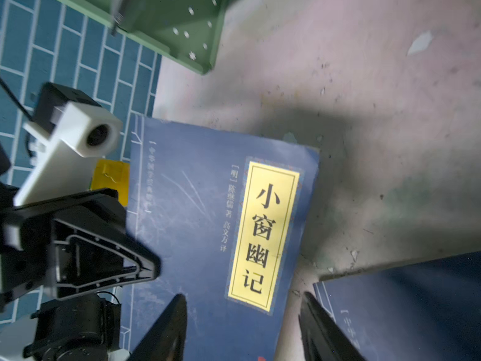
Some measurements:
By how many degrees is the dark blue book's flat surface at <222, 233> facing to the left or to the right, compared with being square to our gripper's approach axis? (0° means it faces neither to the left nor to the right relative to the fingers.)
15° left

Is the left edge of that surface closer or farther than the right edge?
farther

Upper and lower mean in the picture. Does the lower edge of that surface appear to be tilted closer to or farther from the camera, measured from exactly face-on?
farther

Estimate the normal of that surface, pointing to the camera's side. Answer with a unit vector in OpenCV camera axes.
[-0.22, 0.15, -0.96]

